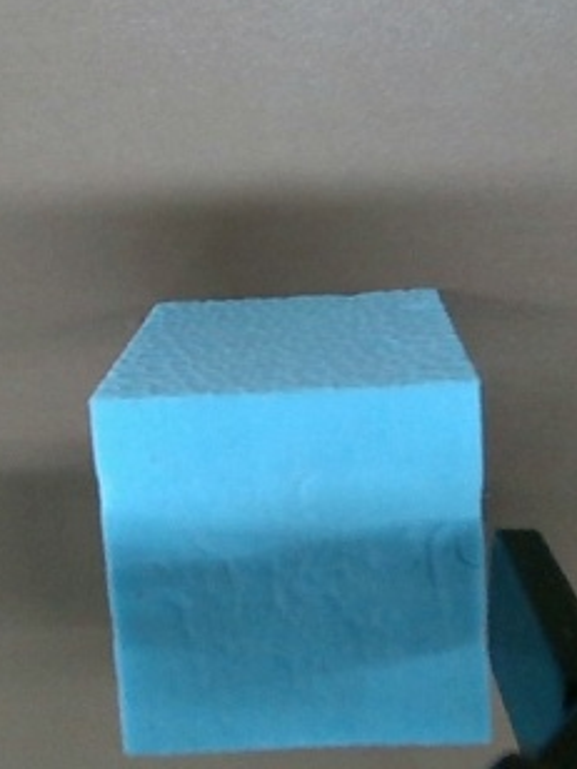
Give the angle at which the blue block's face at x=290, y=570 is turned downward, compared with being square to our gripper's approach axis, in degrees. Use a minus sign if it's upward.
1
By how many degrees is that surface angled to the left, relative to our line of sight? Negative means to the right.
2
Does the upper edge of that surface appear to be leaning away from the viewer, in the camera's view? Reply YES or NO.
NO
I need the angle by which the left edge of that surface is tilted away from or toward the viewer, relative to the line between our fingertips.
away from the viewer by 3°
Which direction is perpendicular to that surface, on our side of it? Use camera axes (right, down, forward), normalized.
(-0.03, 0.30, -0.95)
